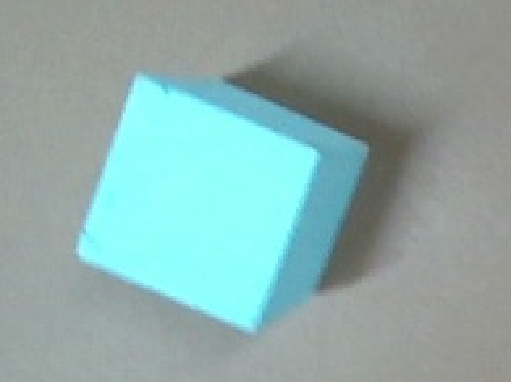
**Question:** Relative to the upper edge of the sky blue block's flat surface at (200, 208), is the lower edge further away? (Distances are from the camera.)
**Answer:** yes

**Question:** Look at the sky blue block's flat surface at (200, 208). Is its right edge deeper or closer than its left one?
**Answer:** closer

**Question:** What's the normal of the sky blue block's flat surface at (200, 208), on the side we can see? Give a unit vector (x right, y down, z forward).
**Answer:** x=-0.31, y=0.16, z=-0.94

